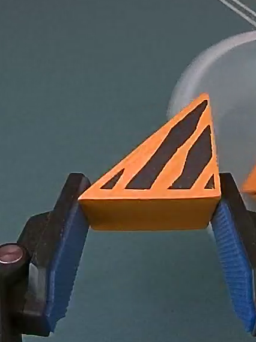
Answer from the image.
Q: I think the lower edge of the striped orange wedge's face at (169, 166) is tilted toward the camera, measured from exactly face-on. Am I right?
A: Yes.
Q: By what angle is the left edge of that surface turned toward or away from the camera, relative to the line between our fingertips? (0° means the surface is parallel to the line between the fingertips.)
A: Away by 6 degrees.
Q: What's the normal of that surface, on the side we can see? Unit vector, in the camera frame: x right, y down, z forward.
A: (-0.13, -0.66, -0.74)
